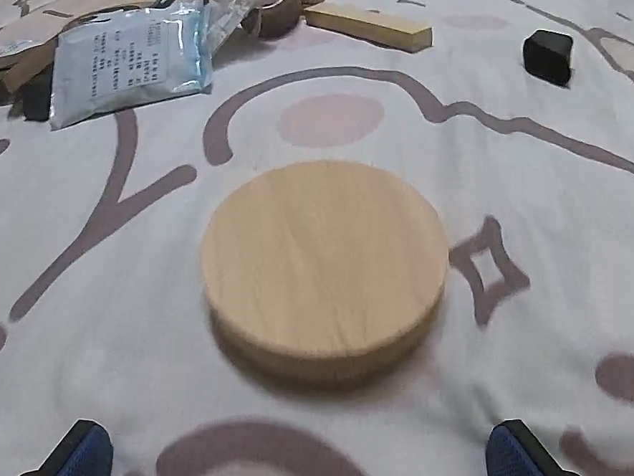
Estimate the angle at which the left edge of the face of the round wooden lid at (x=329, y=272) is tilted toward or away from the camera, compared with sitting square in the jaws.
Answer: Away by 6 degrees.
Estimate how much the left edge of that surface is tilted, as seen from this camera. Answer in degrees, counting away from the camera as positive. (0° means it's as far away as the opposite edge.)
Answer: 3
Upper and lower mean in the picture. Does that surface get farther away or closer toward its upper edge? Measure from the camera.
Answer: Farther away.
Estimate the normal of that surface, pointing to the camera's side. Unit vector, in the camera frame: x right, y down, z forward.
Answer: x=-0.07, y=-0.65, z=-0.76
